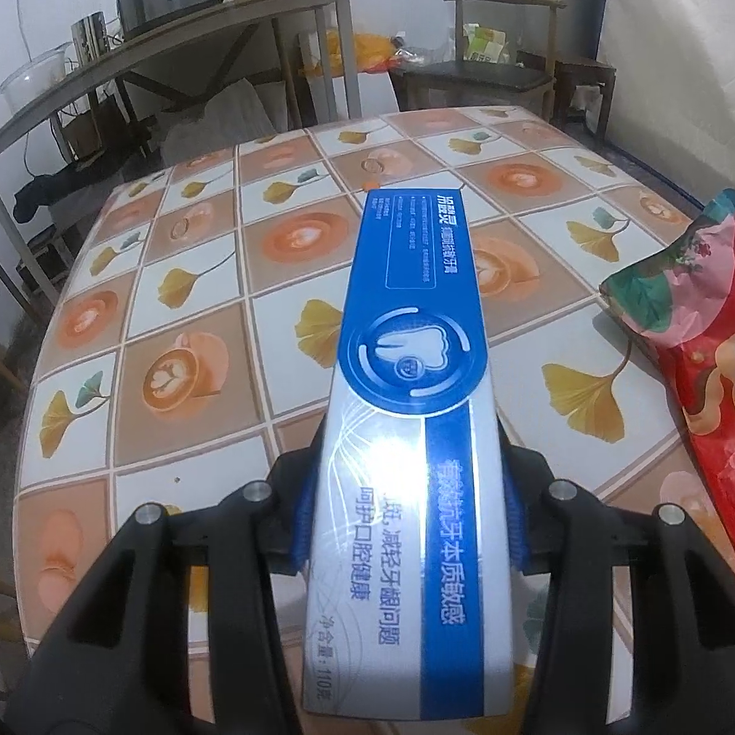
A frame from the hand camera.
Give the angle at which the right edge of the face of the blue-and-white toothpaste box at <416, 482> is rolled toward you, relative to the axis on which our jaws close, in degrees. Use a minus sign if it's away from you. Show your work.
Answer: Normal (right, down, forward): [-0.15, -0.59, -0.79]
Line between the fingertips: [0.99, 0.01, -0.10]
Result: 4
